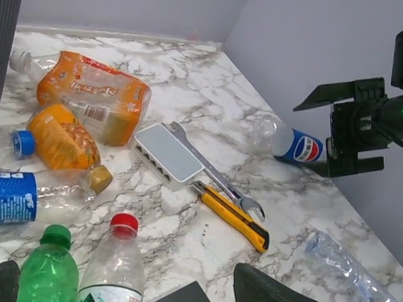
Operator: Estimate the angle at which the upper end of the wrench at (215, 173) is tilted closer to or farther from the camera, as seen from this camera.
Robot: 9° farther from the camera.
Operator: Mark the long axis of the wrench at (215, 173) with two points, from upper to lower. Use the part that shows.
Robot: (169, 126) and (261, 222)
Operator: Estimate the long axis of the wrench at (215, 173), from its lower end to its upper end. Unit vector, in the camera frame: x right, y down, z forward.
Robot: [-0.68, -0.70, 0.22]
